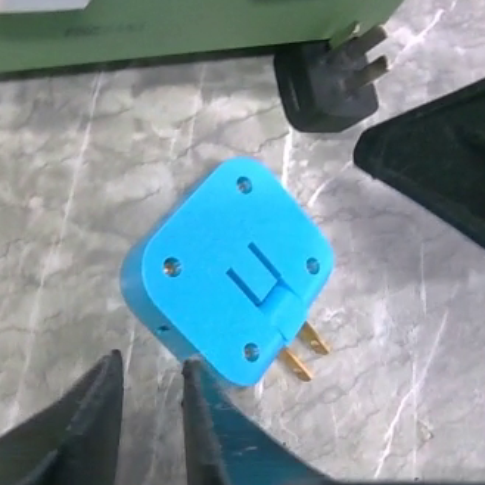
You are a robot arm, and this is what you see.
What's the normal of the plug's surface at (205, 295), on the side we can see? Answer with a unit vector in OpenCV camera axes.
(0.56, -0.24, -0.79)
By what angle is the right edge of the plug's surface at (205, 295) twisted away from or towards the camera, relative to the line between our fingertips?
28° away
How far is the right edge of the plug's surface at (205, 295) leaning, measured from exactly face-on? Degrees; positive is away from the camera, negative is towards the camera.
31
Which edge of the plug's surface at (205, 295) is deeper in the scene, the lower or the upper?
upper
